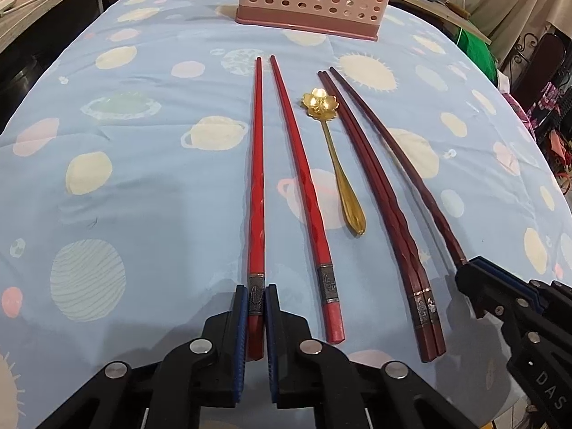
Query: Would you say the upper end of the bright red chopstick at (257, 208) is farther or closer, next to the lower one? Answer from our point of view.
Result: Farther
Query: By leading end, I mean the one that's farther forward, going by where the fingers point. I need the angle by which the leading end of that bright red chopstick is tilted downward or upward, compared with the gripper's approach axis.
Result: 46 deg upward
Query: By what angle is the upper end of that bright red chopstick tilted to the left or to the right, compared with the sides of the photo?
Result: 1 deg to the right
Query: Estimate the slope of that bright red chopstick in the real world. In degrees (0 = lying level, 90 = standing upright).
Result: 1 deg
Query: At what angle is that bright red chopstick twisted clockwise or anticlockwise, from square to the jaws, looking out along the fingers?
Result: 1 deg clockwise
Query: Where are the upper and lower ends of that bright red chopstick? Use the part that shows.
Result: (258, 57) and (255, 359)
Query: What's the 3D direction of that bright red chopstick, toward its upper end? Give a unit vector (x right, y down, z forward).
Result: [-0.04, -0.86, 0.50]
